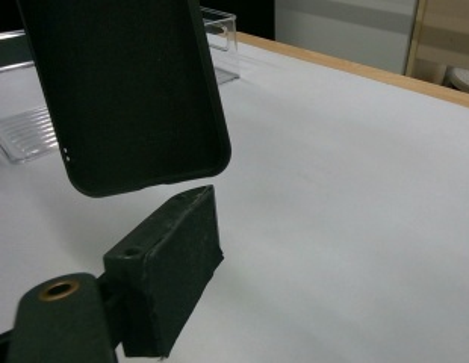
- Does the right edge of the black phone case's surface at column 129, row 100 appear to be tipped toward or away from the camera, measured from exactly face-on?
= toward
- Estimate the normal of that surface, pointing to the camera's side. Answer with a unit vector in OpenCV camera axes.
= x=-0.11, y=0.16, z=-0.98
